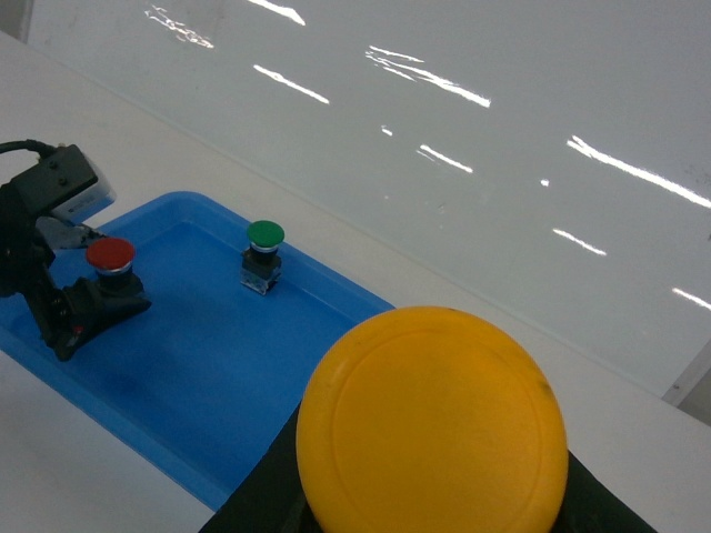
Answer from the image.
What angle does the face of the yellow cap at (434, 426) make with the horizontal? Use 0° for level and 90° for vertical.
28 degrees
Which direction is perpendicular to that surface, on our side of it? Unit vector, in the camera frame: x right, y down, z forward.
x=-0.01, y=-0.41, z=-0.91
